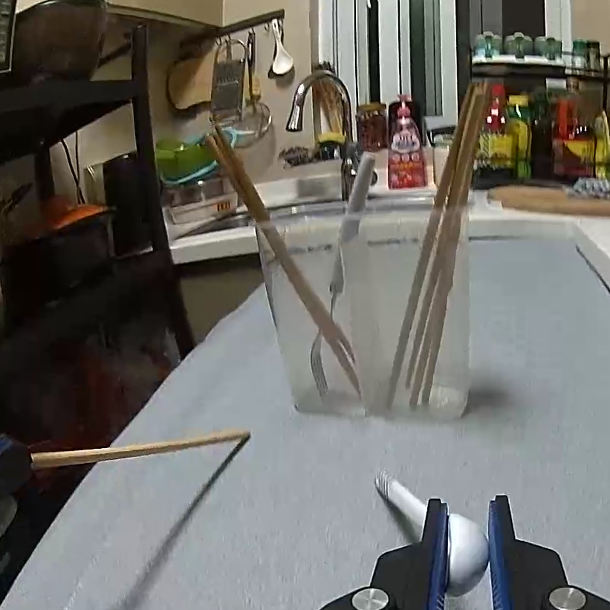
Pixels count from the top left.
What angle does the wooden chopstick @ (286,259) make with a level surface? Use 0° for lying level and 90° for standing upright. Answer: 68°
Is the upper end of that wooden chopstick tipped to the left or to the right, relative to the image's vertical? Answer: Left
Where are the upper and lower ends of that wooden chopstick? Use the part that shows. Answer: (213,131) and (366,388)
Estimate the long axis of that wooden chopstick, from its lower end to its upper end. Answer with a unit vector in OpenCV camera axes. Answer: (-0.53, -0.83, -0.18)
